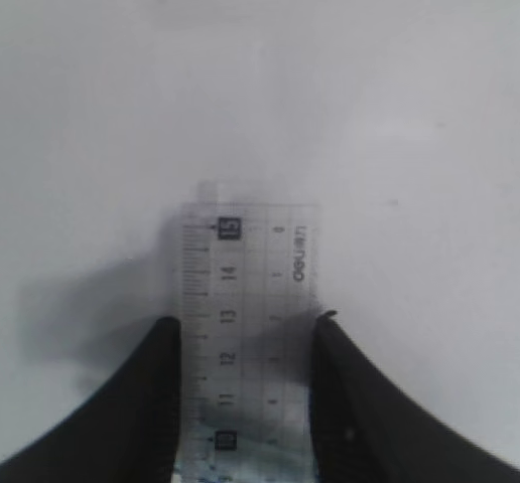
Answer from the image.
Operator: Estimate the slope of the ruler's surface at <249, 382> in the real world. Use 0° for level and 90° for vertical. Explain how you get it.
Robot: Normal (right, down, forward): [0.13, 0.25, -0.96]
Up: [0.04, 0.24, -0.97]
Result: 5 degrees
